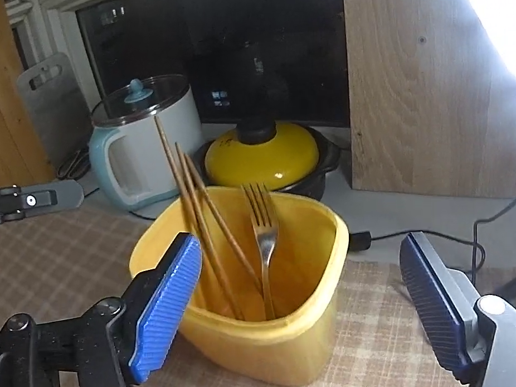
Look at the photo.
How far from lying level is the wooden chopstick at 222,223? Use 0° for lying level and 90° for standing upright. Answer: 49 degrees.
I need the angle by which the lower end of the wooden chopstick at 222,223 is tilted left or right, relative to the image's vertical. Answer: 30 degrees right.
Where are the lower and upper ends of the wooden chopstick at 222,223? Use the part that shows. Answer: 263,291 and 183,154
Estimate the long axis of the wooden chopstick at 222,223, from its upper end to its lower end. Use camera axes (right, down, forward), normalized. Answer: [0.50, 0.87, -0.01]
